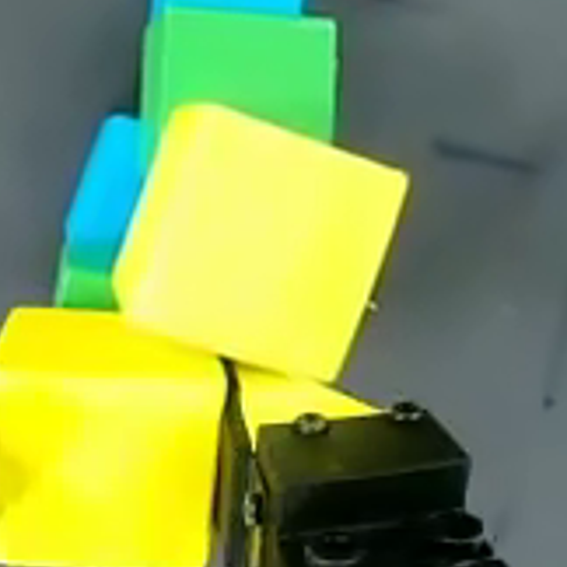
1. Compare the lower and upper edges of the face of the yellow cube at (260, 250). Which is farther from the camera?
lower
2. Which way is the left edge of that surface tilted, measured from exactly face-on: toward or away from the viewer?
toward
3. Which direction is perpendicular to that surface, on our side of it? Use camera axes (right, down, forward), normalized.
(0.24, 0.21, -0.95)
